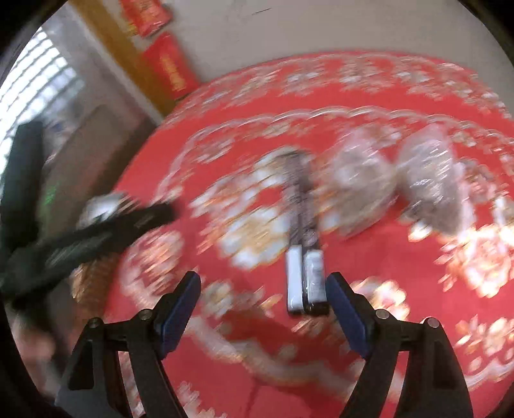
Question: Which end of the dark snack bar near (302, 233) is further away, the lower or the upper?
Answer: the upper end

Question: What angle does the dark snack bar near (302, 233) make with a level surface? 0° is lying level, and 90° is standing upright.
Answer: 3°

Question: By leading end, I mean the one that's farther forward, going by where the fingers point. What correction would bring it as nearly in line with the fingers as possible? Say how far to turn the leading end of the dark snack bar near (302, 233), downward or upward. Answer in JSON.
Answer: {"turn": "down", "degrees": 42}

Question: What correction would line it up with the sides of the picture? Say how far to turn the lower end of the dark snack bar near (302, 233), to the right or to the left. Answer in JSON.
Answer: {"turn": "left", "degrees": 5}

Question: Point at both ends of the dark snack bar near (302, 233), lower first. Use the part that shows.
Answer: (307, 317) and (292, 150)

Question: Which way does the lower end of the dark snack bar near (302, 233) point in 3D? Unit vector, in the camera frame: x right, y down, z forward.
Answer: (-0.04, 0.80, -0.59)

